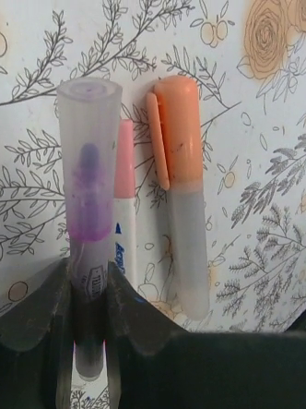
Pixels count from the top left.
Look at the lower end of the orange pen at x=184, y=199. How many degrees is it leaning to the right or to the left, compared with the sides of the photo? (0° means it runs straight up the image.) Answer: to the right by 6 degrees
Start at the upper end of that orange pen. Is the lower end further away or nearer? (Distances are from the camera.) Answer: further away
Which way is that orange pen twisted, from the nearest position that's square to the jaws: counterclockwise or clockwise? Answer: counterclockwise
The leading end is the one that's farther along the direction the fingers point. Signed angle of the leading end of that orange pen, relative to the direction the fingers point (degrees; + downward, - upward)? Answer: -68
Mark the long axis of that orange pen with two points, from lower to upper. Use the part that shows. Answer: x=197, y=319 and x=171, y=76
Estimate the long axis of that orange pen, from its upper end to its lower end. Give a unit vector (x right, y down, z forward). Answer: x=0.14, y=0.89, z=0.44
